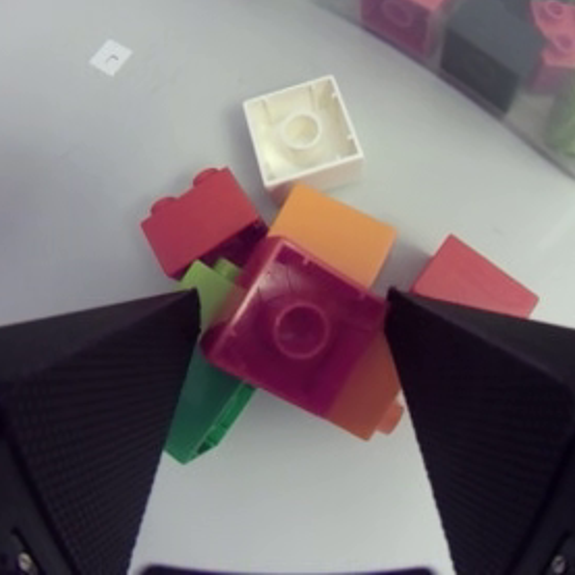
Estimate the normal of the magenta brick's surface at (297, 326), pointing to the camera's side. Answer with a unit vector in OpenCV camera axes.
(0.17, -0.06, -0.98)
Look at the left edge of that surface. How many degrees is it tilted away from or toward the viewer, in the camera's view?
11 deg toward.
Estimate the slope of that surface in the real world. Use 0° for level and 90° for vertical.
19 deg.
